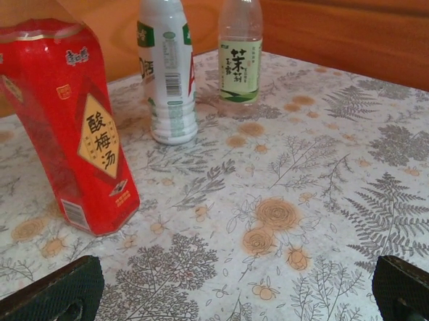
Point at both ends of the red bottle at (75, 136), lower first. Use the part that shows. (111, 232) and (31, 19)
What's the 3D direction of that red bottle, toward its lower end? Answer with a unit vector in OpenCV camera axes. (0.05, 0.84, 0.54)
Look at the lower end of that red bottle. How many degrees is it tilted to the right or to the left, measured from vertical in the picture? 21 degrees right
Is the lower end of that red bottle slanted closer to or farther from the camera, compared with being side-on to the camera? Farther
